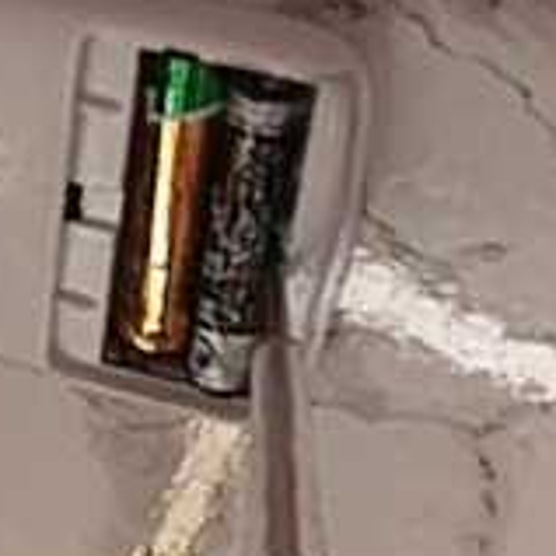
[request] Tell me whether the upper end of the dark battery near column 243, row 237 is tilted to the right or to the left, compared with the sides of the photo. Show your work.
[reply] Ends: upper column 274, row 81; lower column 212, row 392
Result: Right.
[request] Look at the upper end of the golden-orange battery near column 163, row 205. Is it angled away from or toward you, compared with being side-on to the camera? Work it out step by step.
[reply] Ends: upper column 183, row 55; lower column 144, row 354
Axis, lower to upper (right, down, forward): [0.16, -0.85, -0.51]
Result: Toward.
